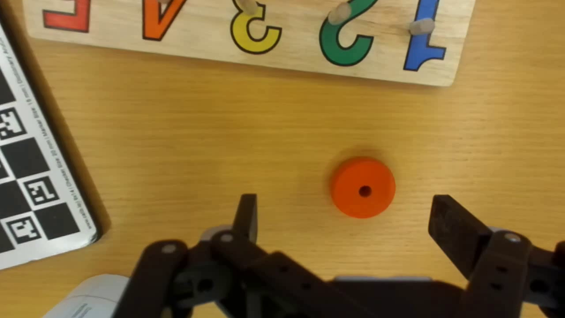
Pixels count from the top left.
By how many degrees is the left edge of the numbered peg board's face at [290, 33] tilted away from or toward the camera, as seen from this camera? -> 2 degrees toward
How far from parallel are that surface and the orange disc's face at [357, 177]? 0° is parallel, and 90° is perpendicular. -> 1 degree
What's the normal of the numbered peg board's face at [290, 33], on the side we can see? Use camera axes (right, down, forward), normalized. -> (0.01, 0.29, -0.96)
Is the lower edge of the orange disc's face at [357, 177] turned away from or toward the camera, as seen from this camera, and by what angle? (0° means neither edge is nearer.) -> 20 degrees away
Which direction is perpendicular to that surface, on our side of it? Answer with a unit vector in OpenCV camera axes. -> (0.02, 0.28, -0.96)
